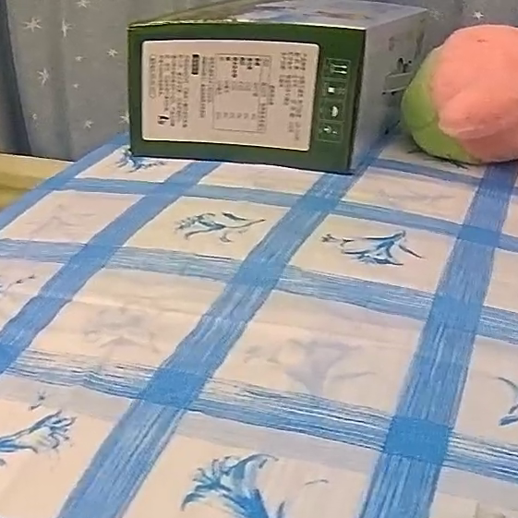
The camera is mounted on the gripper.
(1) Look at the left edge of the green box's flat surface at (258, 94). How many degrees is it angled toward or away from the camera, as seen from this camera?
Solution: 22 degrees away from the camera
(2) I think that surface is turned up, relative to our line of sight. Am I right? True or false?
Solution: False
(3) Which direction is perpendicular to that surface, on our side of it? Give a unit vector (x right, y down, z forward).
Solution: (-0.36, 0.40, -0.84)
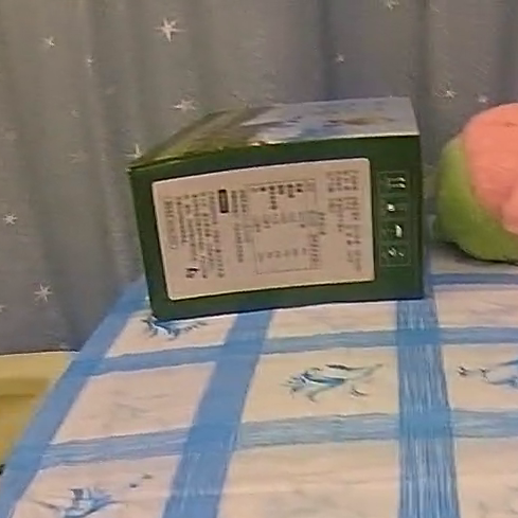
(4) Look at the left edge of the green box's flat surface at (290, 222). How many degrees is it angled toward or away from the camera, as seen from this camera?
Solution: 6 degrees away from the camera
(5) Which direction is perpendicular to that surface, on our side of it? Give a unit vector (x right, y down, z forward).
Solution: (-0.14, 0.27, -0.95)
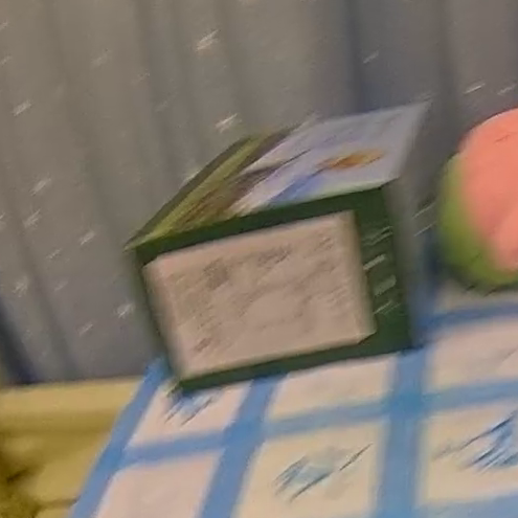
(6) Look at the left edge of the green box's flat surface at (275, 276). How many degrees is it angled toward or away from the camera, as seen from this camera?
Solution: 14 degrees away from the camera
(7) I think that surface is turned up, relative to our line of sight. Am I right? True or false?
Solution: False
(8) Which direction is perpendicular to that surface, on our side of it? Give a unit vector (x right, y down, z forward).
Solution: (-0.25, 0.35, -0.90)
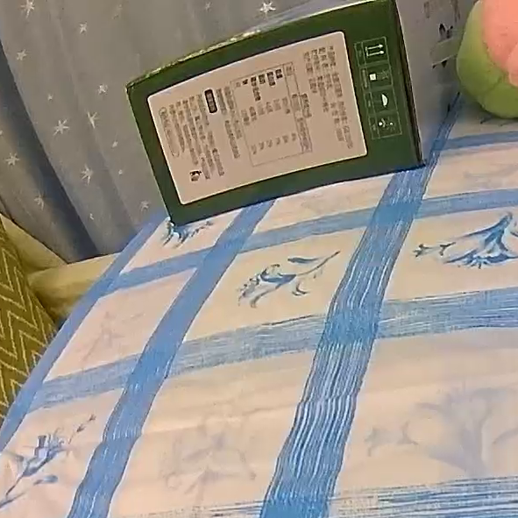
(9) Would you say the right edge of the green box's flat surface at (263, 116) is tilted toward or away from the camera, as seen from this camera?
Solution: Toward the camera
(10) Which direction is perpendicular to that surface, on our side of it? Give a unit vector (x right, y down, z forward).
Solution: (-0.33, 0.47, -0.82)
